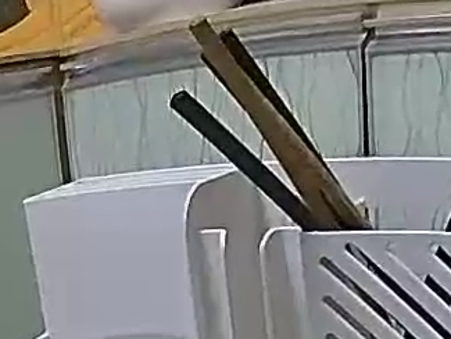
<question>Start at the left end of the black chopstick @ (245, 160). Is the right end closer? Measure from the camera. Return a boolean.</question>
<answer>False</answer>
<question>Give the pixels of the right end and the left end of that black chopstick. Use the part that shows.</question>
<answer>(315, 230) and (174, 93)</answer>
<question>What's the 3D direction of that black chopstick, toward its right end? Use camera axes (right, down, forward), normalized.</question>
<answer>(0.67, 0.67, 0.32)</answer>
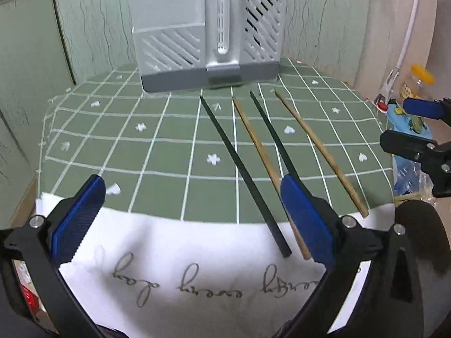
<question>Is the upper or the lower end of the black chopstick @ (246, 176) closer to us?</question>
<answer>Lower.</answer>
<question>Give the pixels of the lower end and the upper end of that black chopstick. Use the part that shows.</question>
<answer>(288, 256) and (200, 96)</answer>
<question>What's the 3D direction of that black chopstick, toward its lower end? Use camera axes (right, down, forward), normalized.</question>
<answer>(0.37, 0.75, -0.55)</answer>
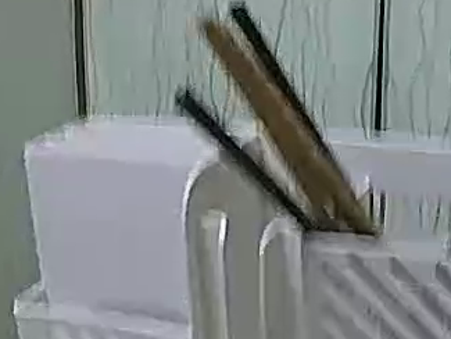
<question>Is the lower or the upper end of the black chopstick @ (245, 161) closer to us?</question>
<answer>Upper.</answer>
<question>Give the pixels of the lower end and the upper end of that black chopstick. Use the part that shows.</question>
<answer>(313, 232) and (178, 91)</answer>
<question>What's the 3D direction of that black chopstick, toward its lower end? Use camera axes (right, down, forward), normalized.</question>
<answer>(0.63, 0.64, 0.43)</answer>
